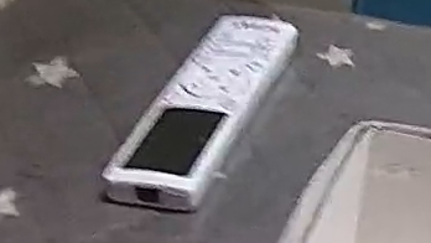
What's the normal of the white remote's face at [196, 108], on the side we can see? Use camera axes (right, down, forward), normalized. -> (-0.05, -0.85, -0.52)
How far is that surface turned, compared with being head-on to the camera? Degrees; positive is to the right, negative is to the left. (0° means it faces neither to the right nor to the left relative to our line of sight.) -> -6
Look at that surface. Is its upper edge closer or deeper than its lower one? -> Deeper
